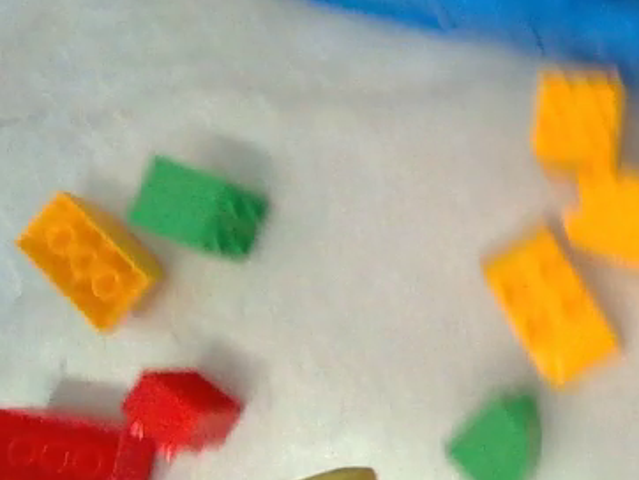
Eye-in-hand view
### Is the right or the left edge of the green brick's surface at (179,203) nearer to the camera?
Right.

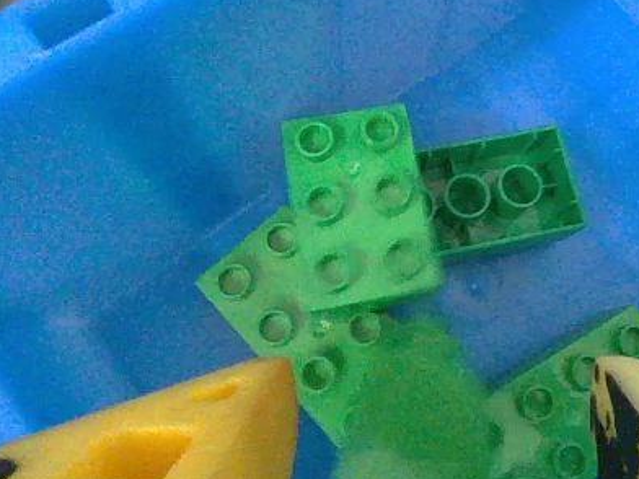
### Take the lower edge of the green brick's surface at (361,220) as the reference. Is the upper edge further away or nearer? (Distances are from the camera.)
Further away.

